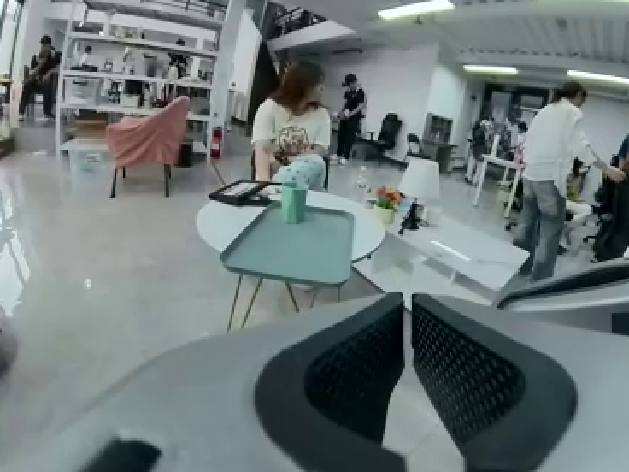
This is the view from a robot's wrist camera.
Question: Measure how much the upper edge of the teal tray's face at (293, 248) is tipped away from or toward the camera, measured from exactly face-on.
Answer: away from the camera by 61°

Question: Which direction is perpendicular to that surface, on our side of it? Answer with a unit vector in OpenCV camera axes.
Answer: x=0.07, y=-0.89, z=-0.44

